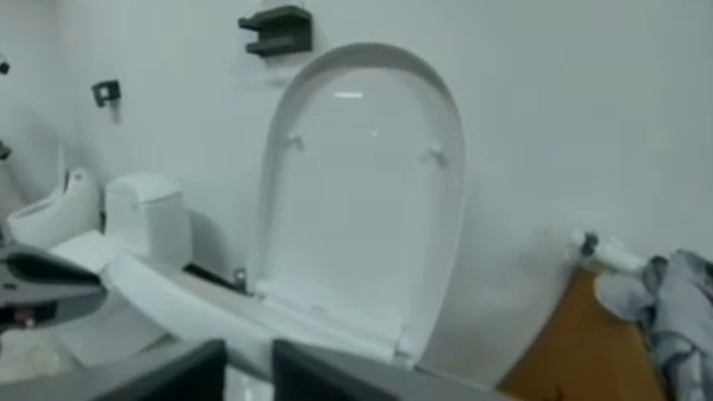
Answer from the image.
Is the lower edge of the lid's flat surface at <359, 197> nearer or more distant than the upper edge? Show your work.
Normal (right, down, forward): [-0.25, 0.15, -0.96]
Result: More distant.
